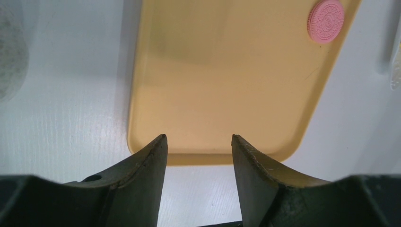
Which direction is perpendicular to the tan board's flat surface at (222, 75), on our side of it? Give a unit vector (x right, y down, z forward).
(0.33, 0.39, -0.86)

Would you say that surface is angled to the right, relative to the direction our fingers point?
Yes.

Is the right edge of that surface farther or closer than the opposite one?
Farther.

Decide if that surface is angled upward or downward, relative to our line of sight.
Down.

